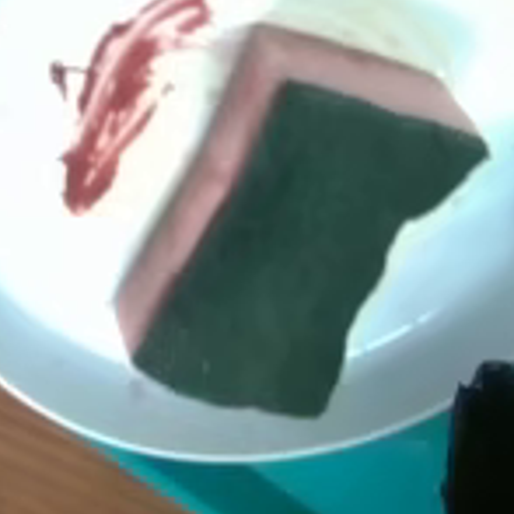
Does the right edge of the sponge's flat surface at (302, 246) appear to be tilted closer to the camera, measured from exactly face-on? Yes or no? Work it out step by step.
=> Normal (right, down, forward): [0.27, 0.57, -0.77]
Result: No.
